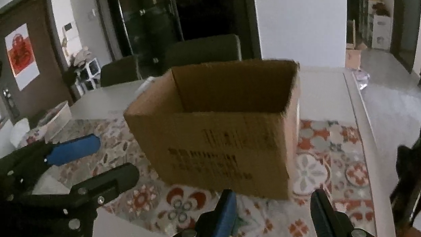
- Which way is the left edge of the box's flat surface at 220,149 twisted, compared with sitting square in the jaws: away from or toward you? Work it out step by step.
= Normal (right, down, forward): (-0.39, 0.61, -0.69)
Line between the fingertips: (0.96, -0.01, -0.29)
Result: Away from me
